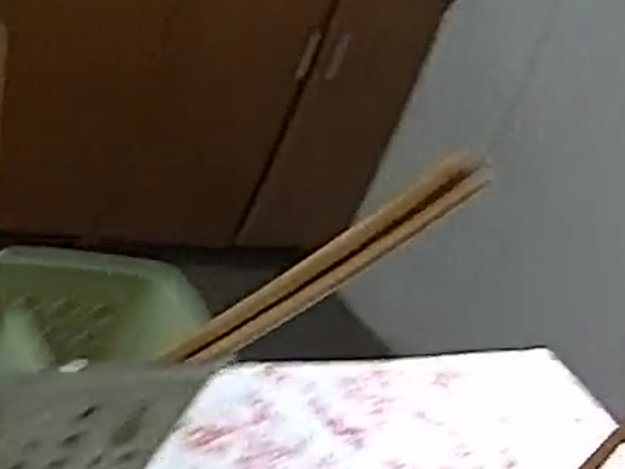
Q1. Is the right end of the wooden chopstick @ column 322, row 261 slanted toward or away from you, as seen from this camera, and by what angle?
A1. 11 degrees toward

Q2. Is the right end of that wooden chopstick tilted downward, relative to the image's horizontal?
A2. no

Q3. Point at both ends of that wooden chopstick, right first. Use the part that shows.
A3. column 476, row 152 and column 160, row 361

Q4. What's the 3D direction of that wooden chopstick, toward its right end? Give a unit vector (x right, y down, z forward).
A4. x=0.83, y=-0.52, z=-0.18

